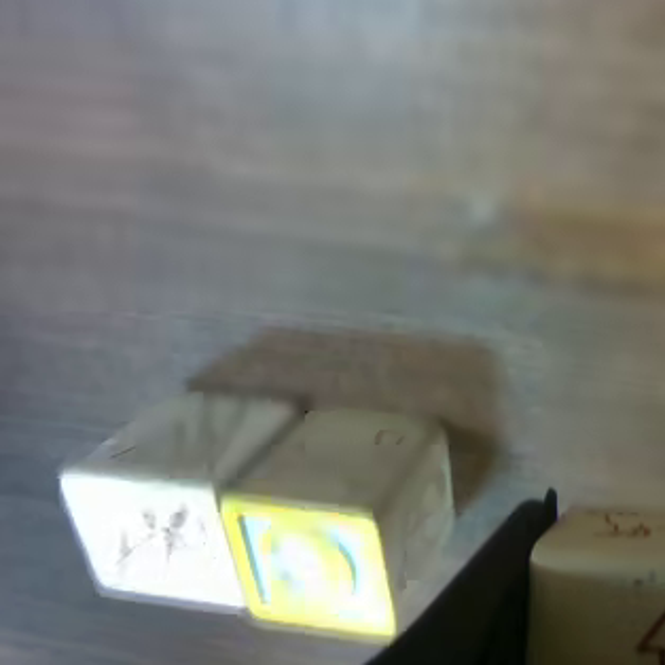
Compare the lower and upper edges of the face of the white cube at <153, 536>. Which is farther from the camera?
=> lower
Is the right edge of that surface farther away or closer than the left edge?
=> closer
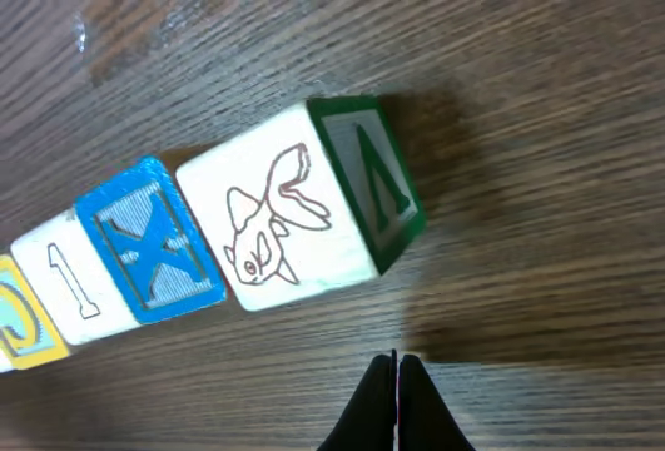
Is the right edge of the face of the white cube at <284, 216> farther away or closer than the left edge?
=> closer
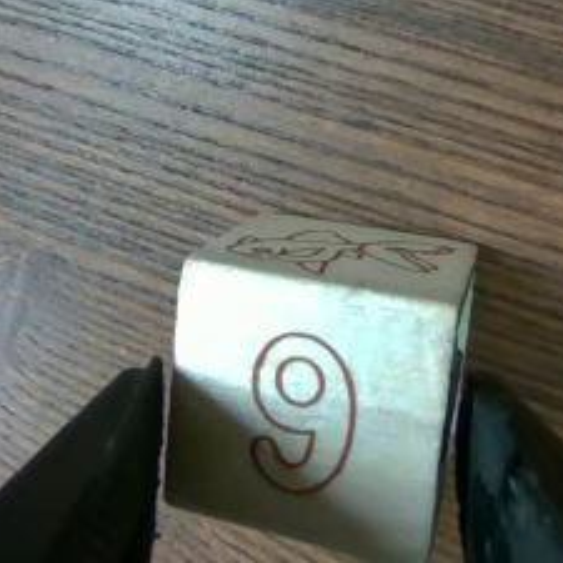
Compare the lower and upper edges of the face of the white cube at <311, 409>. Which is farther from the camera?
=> lower
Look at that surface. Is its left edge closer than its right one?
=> no
